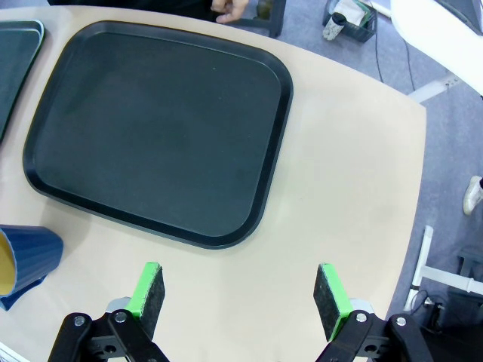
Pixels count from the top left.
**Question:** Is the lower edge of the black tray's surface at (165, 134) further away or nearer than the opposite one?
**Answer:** nearer

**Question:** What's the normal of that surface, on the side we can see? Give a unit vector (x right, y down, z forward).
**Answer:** x=0.09, y=-0.08, z=-0.99

